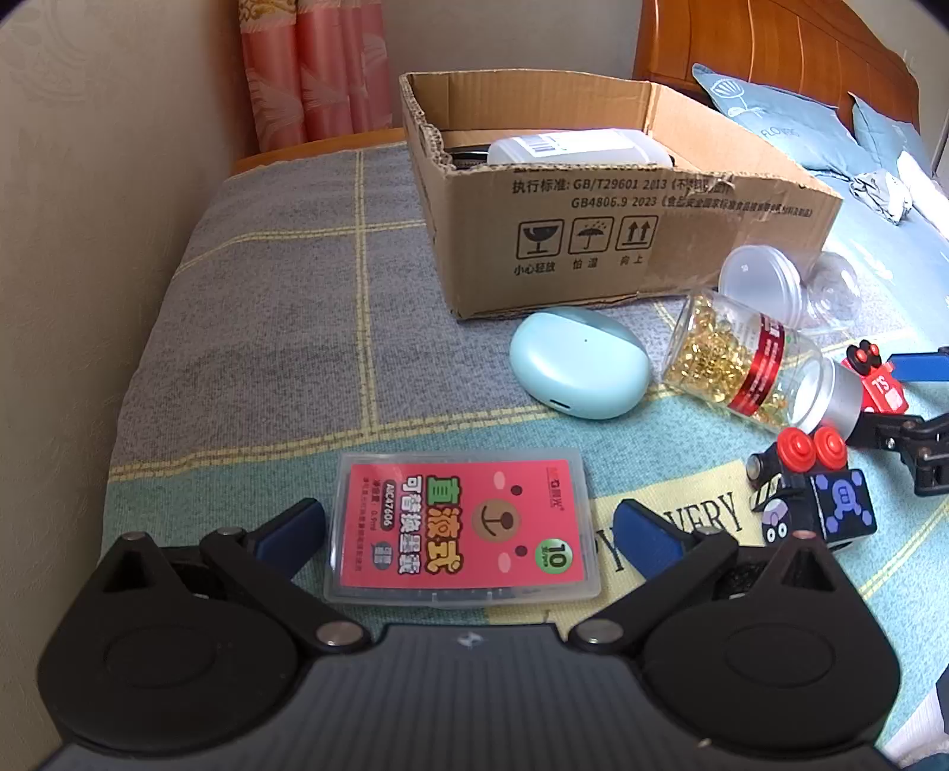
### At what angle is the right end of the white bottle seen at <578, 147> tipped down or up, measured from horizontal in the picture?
up by 2 degrees

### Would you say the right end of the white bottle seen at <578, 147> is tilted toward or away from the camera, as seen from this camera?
away

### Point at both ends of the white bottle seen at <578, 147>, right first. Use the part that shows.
<671, 148> and <486, 154>

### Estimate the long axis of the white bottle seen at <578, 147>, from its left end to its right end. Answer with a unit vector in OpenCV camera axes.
(0.96, -0.24, 0.17)

